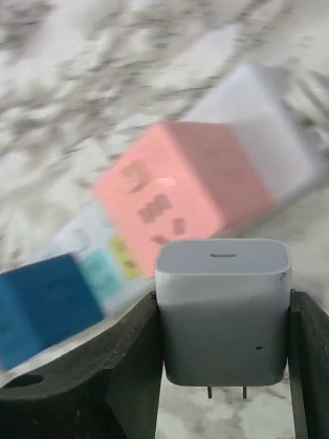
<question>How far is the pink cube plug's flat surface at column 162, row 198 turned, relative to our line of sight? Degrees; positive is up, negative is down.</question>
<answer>-9</answer>
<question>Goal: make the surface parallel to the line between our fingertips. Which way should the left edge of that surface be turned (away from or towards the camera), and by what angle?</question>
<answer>turn it 25 degrees towards the camera</answer>
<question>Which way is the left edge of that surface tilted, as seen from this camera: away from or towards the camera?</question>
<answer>away from the camera</answer>
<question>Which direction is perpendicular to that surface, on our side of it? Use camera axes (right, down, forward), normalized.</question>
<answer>[-0.60, 0.16, -0.78]</answer>
